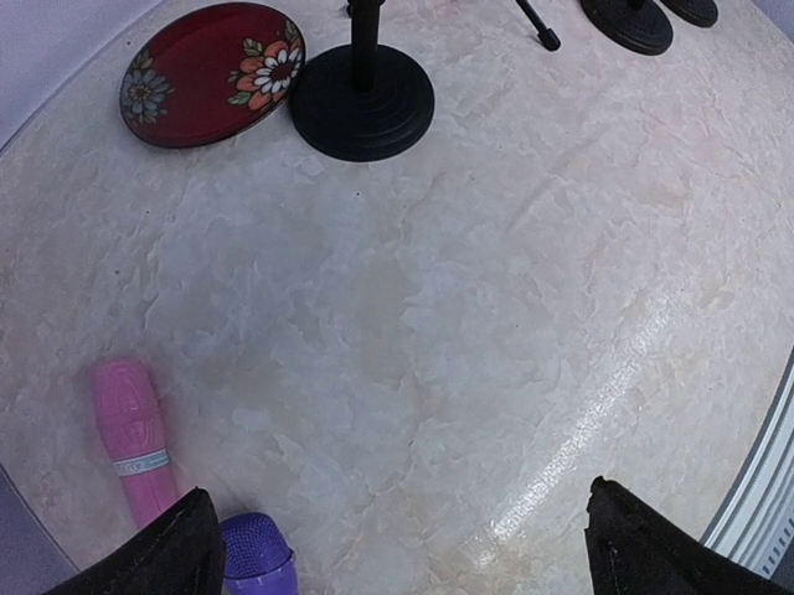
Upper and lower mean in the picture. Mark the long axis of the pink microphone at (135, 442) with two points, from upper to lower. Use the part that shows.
(115, 360) and (162, 522)
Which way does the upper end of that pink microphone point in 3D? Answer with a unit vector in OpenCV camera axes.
[-0.26, -0.96, 0.08]
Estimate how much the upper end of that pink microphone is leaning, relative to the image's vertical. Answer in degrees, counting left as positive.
16
